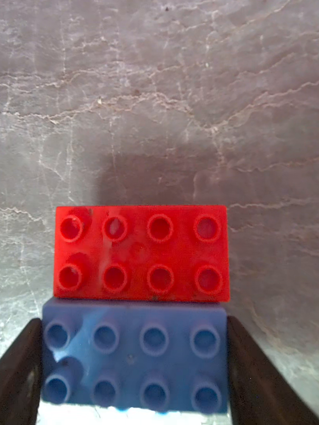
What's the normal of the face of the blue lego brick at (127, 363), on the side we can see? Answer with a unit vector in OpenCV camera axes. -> [0.02, 0.00, -1.00]
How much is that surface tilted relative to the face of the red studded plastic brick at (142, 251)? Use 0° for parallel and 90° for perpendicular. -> 1 degree
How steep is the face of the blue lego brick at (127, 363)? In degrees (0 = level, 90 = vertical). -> 2 degrees
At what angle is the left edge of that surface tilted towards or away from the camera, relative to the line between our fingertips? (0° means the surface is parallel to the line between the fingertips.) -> 4 degrees away from the camera
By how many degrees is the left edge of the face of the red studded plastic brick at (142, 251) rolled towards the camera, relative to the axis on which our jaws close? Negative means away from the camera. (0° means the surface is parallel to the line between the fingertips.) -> -5
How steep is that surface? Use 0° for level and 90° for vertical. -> 1 degree
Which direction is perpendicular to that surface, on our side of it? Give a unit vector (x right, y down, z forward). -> [0.01, -0.01, -1.00]
